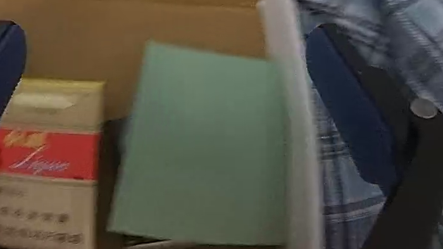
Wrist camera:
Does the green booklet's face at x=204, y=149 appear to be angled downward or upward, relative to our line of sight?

Upward.

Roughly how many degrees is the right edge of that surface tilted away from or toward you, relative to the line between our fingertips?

11 deg away from me.

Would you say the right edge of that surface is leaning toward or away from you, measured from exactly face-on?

Away from me.

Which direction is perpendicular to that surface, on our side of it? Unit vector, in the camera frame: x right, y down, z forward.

(0.31, -0.40, -0.87)

